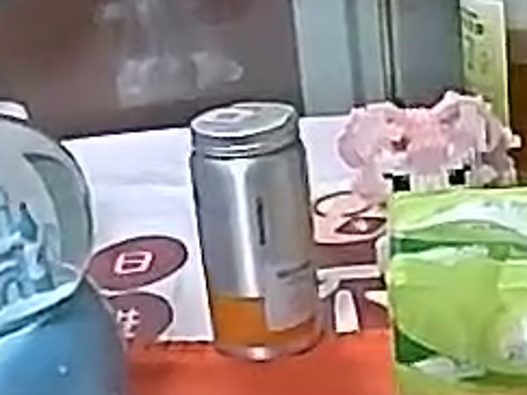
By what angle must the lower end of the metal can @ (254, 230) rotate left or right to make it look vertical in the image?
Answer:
turn it 7 degrees left
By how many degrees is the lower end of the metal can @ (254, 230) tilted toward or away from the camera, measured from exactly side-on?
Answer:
18 degrees away
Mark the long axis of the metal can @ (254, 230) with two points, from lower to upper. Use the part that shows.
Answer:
(270, 357) and (239, 103)
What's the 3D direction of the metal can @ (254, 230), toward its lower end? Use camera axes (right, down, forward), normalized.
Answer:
[0.11, 0.95, 0.28]
